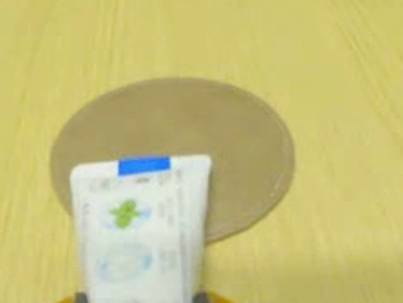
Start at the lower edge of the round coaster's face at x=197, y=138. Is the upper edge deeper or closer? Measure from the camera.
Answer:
Deeper
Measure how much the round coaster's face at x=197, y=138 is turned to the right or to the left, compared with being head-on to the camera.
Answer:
To the left by 2°
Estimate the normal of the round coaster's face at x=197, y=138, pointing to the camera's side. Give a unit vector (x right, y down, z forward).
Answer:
x=-0.02, y=-0.67, z=-0.75
